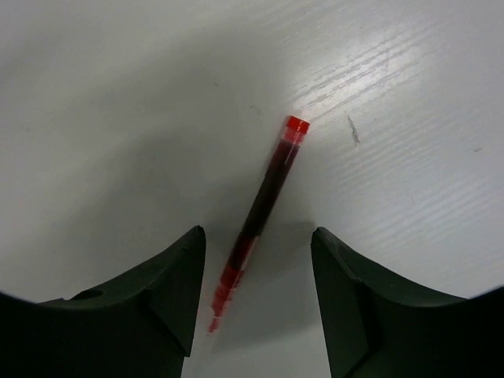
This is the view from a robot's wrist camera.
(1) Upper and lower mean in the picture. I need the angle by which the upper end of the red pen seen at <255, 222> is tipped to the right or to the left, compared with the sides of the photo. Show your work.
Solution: Ends: upper <300, 119>; lower <206, 332>
Result: right by 24°
